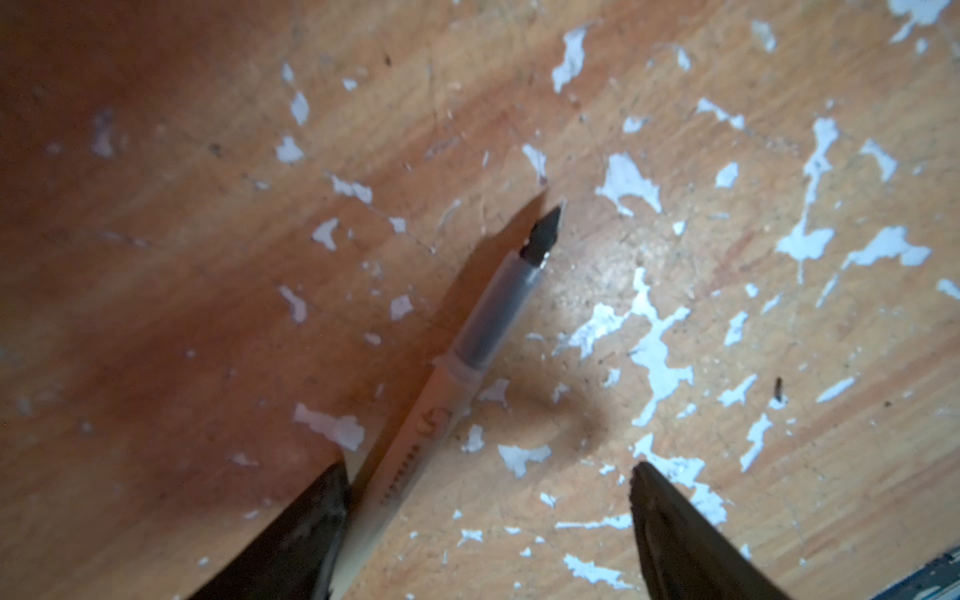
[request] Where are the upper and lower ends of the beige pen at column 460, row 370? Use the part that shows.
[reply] column 564, row 202 and column 323, row 593
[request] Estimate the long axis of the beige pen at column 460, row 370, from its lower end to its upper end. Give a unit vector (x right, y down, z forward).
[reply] (0.54, -0.83, -0.17)
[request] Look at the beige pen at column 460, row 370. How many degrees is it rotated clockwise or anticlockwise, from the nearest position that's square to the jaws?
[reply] clockwise by 34 degrees
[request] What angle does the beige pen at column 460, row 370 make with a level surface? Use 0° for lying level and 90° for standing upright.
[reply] 3 degrees
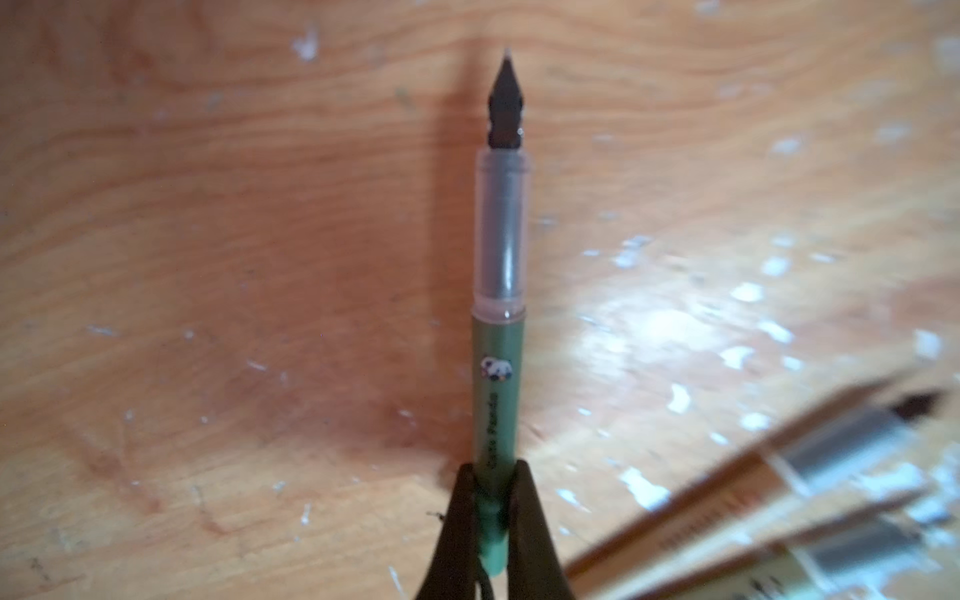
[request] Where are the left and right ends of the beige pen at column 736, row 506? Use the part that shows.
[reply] column 573, row 593 and column 942, row 394
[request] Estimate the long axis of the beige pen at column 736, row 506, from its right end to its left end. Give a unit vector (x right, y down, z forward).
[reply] (-0.73, 0.61, 0.29)
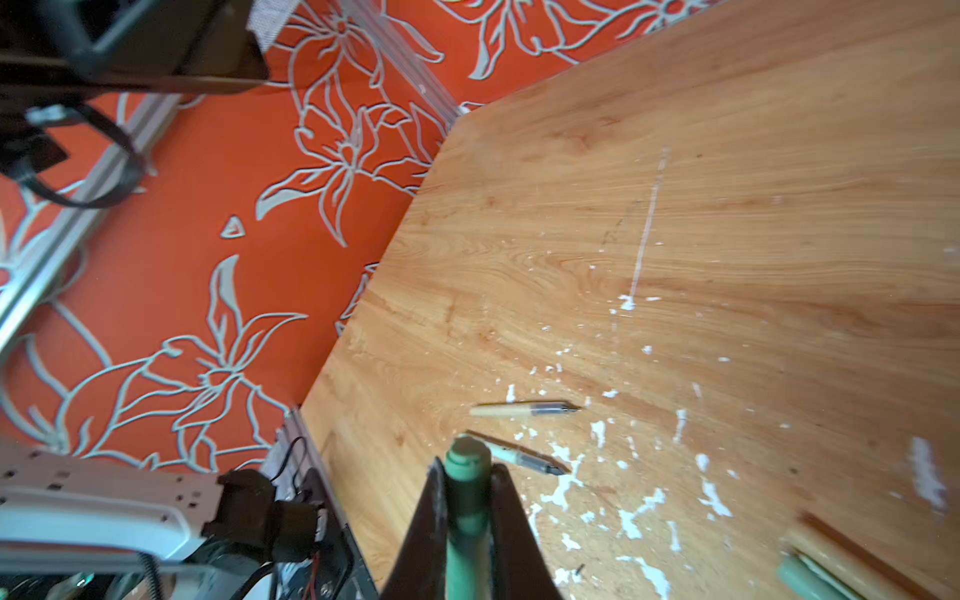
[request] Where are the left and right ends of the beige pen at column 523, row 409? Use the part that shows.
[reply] column 470, row 411 and column 579, row 407
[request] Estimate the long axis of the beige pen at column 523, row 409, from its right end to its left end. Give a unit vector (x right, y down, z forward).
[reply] (-0.74, 0.23, 0.63)
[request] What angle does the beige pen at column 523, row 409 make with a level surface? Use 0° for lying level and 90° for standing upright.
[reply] 1 degree
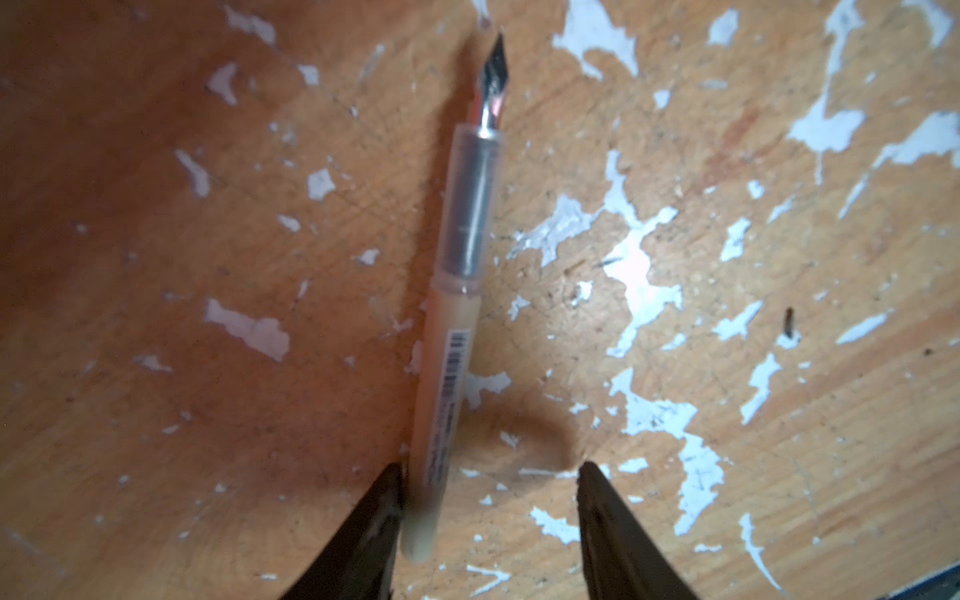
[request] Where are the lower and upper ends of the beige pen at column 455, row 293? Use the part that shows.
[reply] column 411, row 561 and column 498, row 35
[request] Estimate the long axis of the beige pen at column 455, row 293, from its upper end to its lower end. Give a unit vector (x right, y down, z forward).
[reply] (-0.18, 0.93, 0.32)
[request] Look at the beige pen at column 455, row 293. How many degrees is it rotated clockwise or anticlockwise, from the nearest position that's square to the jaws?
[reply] clockwise by 11 degrees
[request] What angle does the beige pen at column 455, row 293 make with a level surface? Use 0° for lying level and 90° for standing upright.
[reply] 2 degrees
